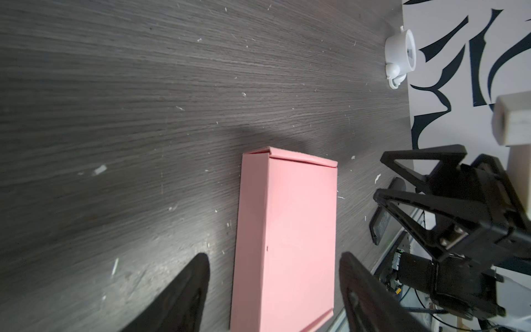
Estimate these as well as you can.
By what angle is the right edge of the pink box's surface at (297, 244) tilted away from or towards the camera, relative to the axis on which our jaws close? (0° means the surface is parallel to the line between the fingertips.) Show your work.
Normal (right, down, forward): (0.62, 0.00, -0.78)
Line between the fingertips: (1.00, 0.00, -0.03)
Result: Away from the camera by 40 degrees.
